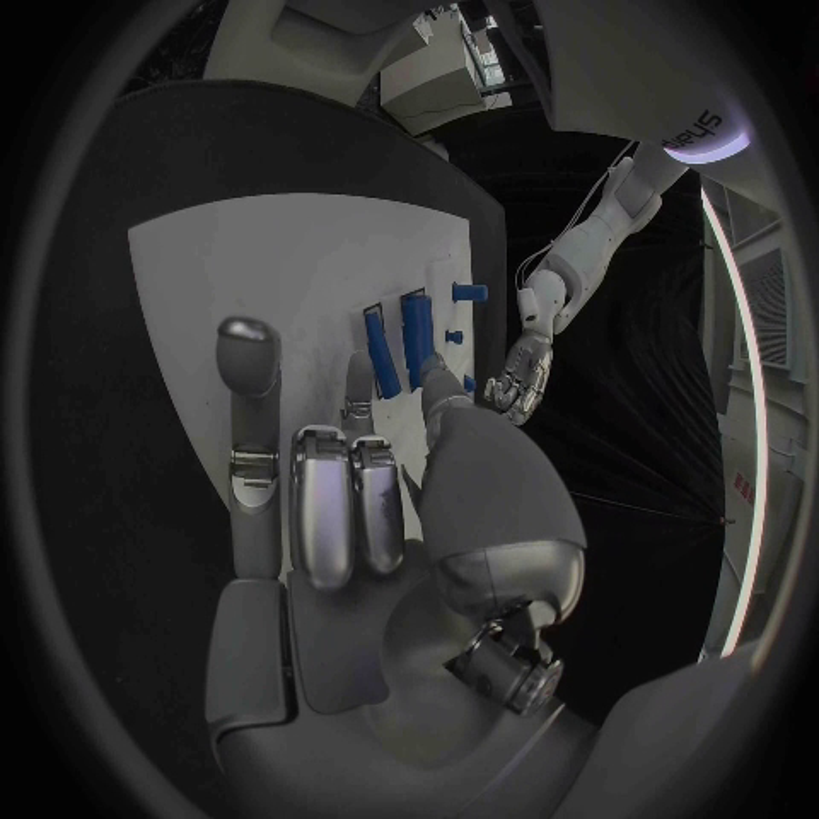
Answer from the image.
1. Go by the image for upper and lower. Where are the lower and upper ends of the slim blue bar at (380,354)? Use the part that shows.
(393,397) and (368,311)
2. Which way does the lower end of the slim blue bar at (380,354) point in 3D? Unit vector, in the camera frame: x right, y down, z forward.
x=0.29, y=0.88, z=0.38
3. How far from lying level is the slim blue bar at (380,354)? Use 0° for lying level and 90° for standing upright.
9°
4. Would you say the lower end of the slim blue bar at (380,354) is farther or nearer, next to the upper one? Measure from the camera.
Farther
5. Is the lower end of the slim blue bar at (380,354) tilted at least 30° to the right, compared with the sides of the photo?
Nope
